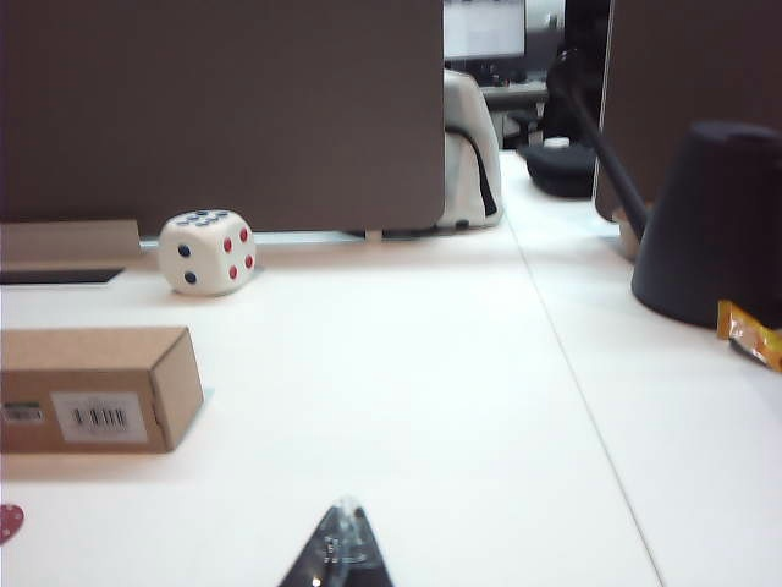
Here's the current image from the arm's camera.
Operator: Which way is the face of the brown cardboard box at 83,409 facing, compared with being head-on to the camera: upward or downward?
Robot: down
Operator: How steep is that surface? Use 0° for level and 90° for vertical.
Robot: 87°
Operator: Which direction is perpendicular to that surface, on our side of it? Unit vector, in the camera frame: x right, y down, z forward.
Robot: x=-0.06, y=0.36, z=-0.93
